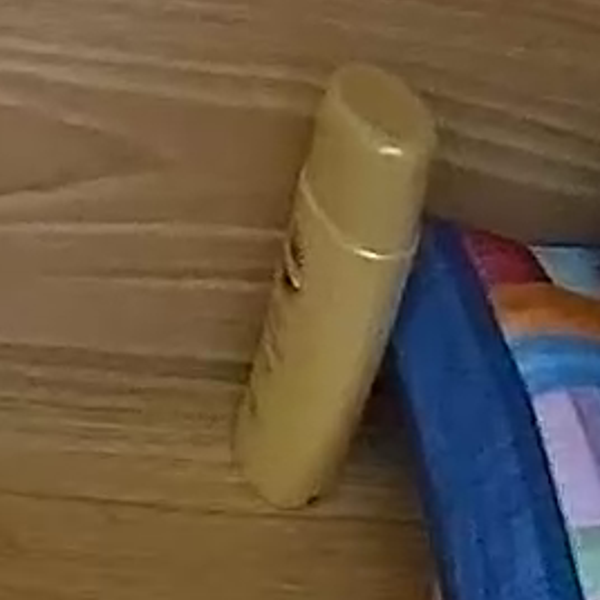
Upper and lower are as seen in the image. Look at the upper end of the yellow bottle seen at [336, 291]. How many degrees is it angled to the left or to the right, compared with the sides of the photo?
Right by 15 deg.
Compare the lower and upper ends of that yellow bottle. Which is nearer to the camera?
Upper.
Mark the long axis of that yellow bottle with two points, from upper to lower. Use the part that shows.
[386, 70] and [271, 507]
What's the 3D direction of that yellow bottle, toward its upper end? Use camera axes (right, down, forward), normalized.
x=0.22, y=-0.82, z=-0.54
